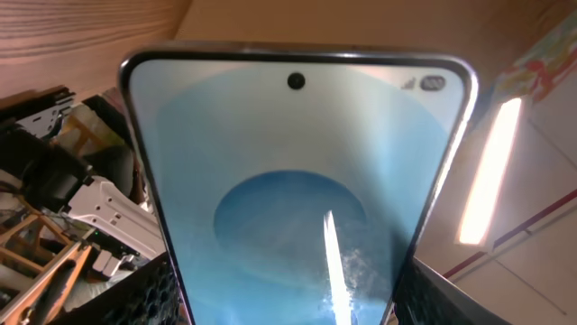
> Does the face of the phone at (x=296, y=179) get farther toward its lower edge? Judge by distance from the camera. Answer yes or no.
yes
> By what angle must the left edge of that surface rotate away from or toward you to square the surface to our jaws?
turn it toward me by 1°
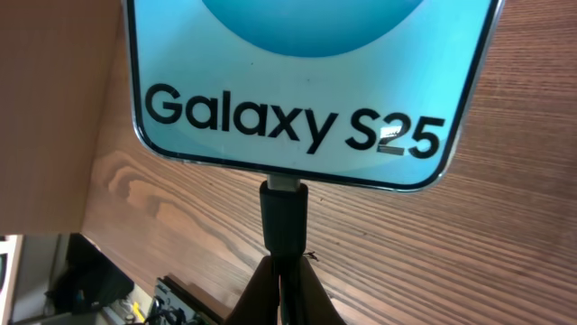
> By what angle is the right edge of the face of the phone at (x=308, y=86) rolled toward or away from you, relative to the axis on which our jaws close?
toward by 7°
